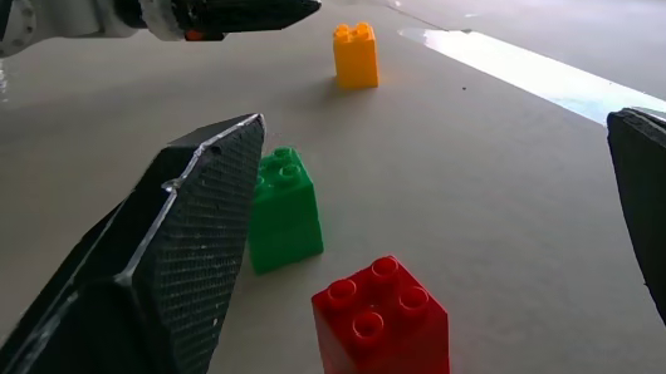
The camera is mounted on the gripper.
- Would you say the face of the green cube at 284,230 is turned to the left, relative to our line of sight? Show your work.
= Normal (right, down, forward): x=0.31, y=0.49, z=-0.82
Result: no
